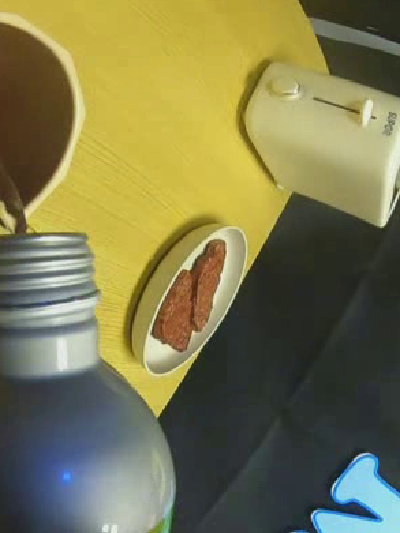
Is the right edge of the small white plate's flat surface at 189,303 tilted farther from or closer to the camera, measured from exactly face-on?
Farther
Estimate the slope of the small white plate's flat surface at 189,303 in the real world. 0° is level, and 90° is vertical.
3°
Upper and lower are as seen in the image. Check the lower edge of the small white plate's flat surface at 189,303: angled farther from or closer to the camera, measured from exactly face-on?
Farther
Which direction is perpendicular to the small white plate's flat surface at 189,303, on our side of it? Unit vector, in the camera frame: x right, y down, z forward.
(0.82, 0.36, -0.44)
